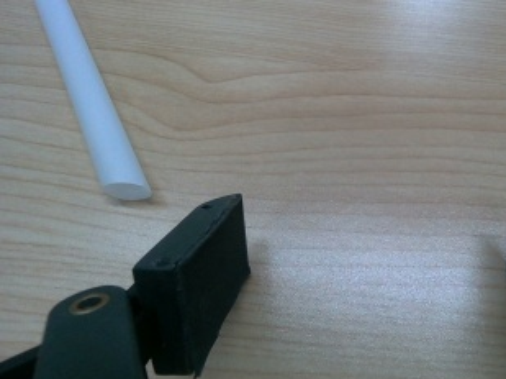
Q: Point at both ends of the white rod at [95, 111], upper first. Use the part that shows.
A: [50, 0] and [132, 203]
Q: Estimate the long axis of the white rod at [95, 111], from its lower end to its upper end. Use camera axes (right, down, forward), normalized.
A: [-0.42, -0.72, 0.55]
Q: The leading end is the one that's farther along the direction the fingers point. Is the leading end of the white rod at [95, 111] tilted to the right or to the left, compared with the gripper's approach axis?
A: left
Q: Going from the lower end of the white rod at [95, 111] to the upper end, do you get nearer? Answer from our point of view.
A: no
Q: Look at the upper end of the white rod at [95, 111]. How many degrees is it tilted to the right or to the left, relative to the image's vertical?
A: 22 degrees left
